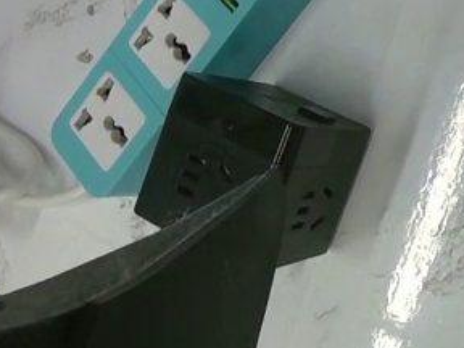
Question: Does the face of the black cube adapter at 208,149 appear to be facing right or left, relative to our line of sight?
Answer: left

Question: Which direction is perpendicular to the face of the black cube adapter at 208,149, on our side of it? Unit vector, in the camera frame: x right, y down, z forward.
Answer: (-0.62, 0.02, -0.78)

